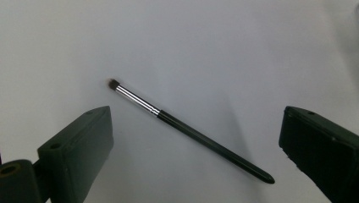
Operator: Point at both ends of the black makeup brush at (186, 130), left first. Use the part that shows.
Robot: (108, 82) and (274, 182)
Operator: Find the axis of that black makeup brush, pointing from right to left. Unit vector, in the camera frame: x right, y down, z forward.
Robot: x=-0.86, y=-0.50, z=0.11
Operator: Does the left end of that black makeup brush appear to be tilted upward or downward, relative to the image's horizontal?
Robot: up
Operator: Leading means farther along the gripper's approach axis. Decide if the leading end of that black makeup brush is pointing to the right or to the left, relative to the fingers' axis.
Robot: left
